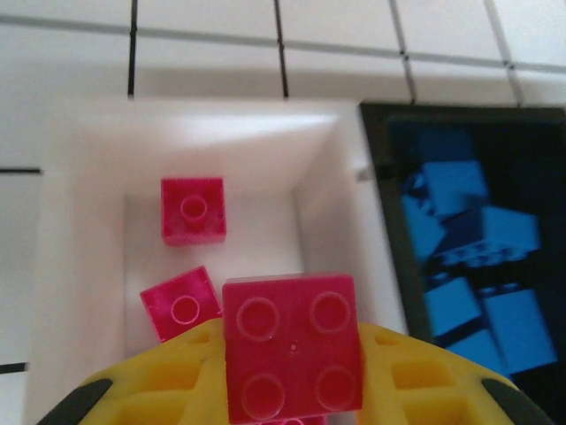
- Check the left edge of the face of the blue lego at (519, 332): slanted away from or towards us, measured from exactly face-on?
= towards
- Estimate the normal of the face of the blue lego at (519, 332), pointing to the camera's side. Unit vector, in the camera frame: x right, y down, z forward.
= x=0.21, y=-0.30, z=-0.93
